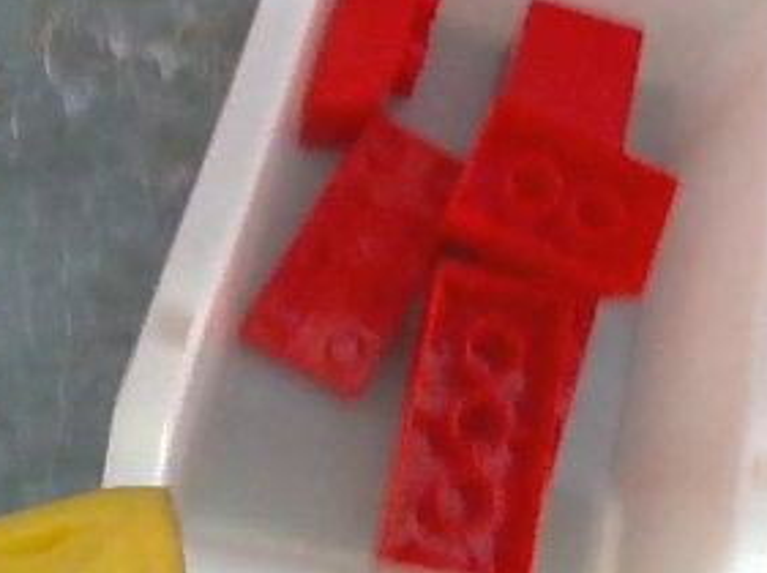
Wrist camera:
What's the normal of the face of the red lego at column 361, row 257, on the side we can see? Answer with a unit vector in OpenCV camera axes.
(0.09, -0.16, -0.98)
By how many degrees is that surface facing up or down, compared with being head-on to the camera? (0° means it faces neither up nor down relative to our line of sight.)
Up by 10 degrees
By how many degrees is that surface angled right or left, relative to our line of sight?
Right by 4 degrees
